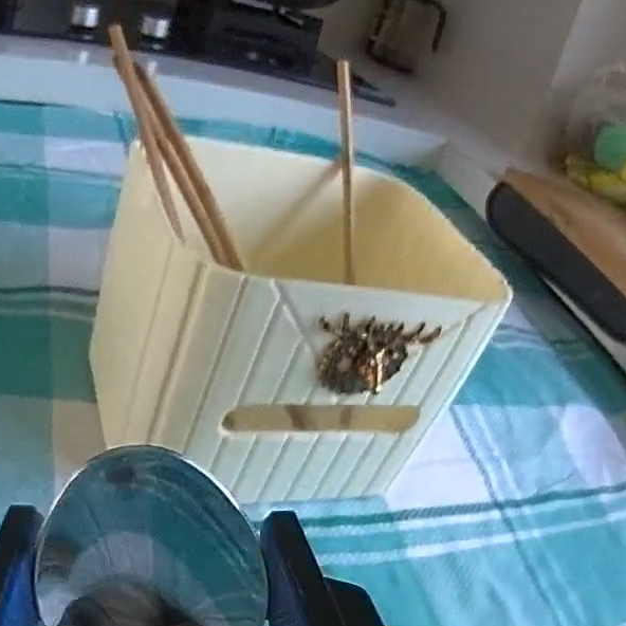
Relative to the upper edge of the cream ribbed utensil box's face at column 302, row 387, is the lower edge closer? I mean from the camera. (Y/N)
N
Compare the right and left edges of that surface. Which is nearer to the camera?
The left edge.
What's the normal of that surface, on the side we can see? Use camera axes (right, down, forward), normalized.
x=0.35, y=0.61, z=-0.71
